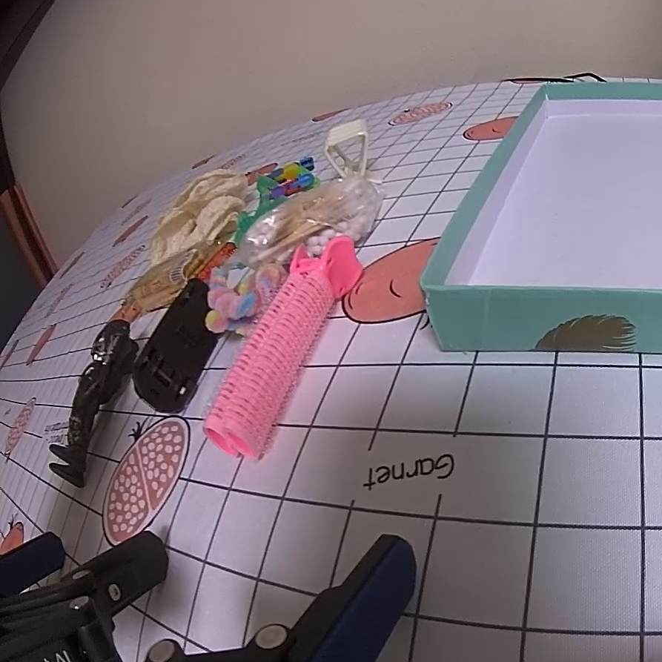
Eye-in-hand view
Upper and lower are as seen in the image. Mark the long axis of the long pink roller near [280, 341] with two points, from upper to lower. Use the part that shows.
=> [348, 237] and [226, 453]
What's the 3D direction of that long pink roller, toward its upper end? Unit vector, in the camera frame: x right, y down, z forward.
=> (0.38, -0.70, 0.61)
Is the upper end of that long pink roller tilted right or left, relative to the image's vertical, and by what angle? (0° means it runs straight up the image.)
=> 29 degrees right
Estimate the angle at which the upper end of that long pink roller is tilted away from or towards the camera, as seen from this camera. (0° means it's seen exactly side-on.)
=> 36 degrees away
